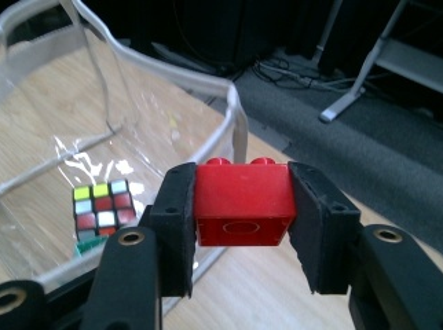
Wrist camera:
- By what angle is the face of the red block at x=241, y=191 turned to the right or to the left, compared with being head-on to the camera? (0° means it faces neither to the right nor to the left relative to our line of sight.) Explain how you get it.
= Normal (right, down, forward): (0.00, -0.57, -0.82)
Result: right by 3°
